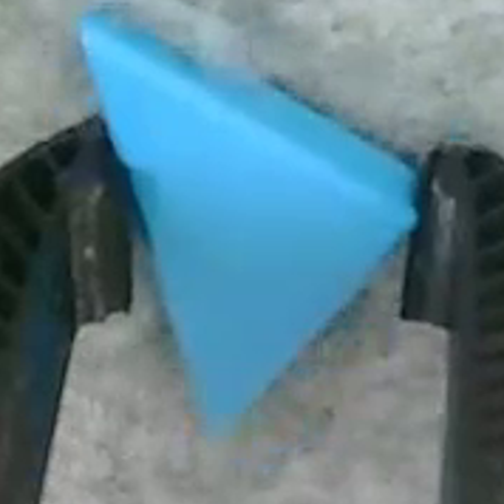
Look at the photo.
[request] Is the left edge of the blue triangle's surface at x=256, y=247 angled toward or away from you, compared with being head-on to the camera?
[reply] away from me
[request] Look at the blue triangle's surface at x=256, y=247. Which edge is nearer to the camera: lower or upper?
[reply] the upper edge
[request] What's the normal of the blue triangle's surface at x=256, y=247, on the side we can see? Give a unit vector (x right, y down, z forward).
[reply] [-0.19, 0.64, -0.74]
